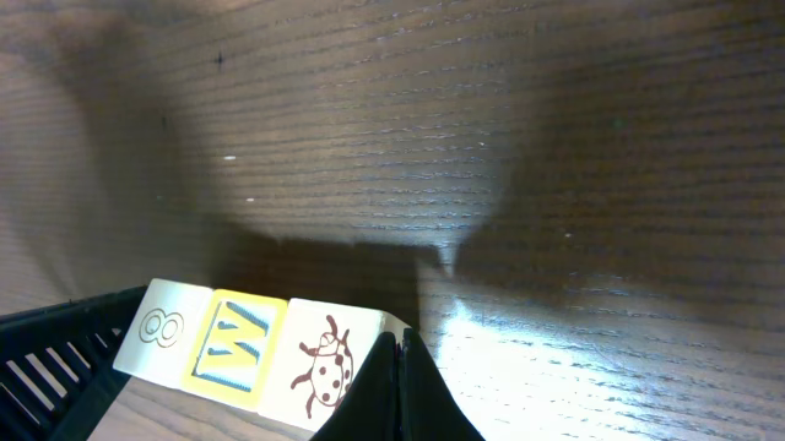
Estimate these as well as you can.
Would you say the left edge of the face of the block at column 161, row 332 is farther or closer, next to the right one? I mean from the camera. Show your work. Normal (right, down, forward): x=-0.35, y=-0.28, z=-0.89
Result: Farther.
